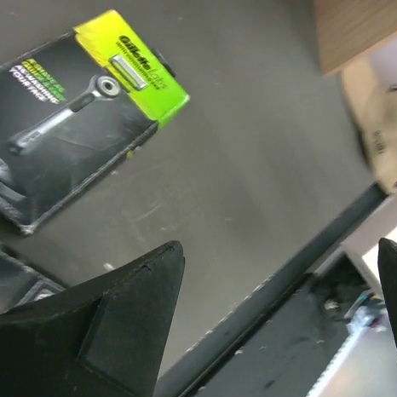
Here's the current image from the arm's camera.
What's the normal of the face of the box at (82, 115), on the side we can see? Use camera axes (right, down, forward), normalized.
x=0.42, y=-0.16, z=-0.89
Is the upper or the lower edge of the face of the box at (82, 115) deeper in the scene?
the upper edge
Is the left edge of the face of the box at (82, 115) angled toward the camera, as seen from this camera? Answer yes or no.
yes
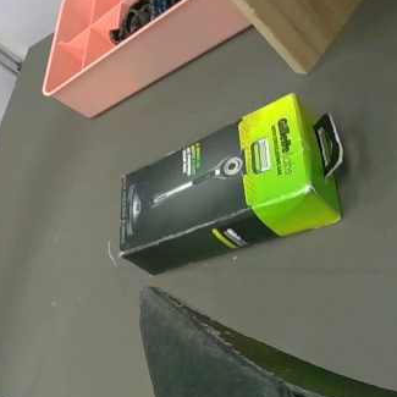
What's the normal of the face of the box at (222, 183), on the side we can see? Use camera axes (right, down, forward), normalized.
x=-0.55, y=-0.44, z=-0.71
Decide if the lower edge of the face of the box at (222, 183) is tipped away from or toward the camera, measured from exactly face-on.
toward the camera
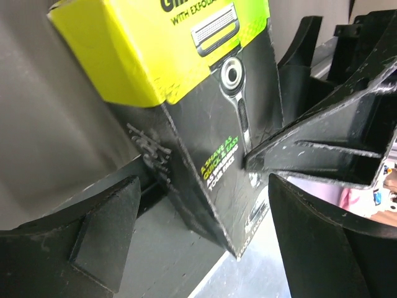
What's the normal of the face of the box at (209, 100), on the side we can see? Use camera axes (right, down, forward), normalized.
x=0.71, y=0.22, z=-0.67
